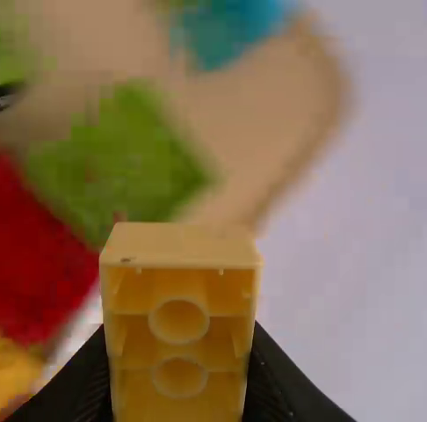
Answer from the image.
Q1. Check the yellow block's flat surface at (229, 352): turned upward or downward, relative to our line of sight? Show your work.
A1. Normal (right, down, forward): x=0.11, y=0.27, z=-0.96
Result: Downward

